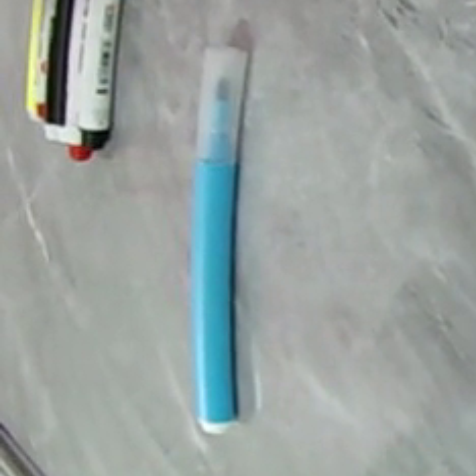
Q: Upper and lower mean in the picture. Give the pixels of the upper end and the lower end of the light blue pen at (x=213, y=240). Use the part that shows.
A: (x=229, y=47) and (x=220, y=432)
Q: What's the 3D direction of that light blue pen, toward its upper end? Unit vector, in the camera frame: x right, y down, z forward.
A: [0.06, -0.94, -0.33]
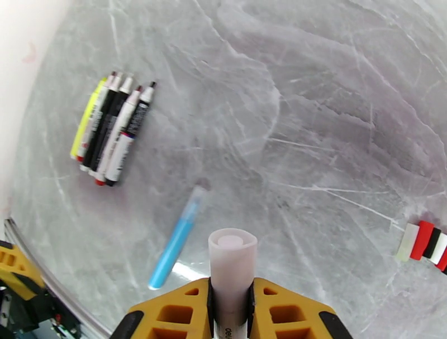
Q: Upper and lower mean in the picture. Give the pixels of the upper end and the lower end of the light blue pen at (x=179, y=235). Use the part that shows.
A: (x=206, y=178) and (x=154, y=291)
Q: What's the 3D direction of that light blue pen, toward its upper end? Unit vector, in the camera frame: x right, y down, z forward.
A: [0.44, -0.90, -0.07]
